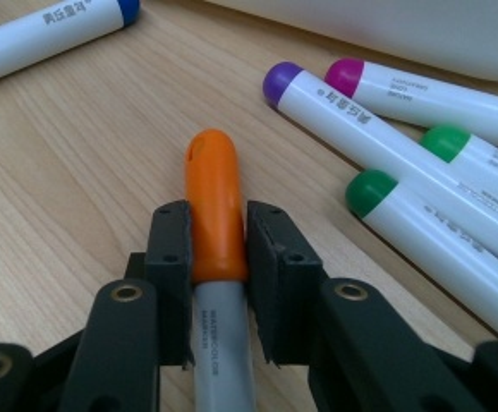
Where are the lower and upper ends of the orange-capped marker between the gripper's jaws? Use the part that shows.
222,281 and 209,129
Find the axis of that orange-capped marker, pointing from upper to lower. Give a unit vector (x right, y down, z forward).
(0.12, 0.90, -0.43)
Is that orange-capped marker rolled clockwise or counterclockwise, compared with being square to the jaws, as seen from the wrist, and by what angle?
Counterclockwise by 4°.
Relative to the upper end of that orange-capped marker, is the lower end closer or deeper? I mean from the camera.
Closer.
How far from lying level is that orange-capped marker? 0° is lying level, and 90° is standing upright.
3°.
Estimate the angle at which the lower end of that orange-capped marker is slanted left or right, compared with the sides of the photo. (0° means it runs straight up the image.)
Right by 5°.
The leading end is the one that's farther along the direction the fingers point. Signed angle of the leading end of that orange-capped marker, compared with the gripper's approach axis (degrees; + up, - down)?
47
